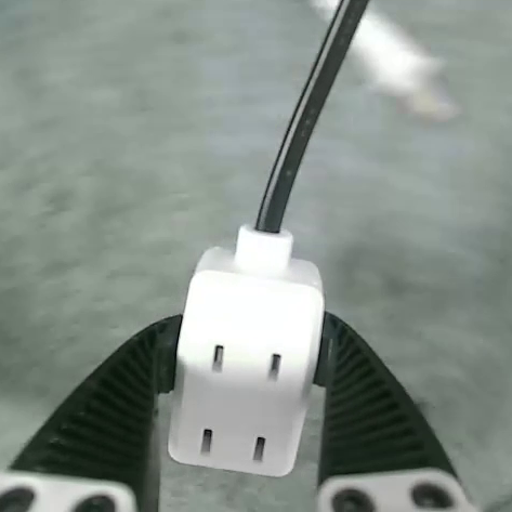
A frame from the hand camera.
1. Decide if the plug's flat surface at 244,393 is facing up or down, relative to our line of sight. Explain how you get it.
Normal (right, down, forward): x=-0.07, y=0.30, z=-0.95
Result: down
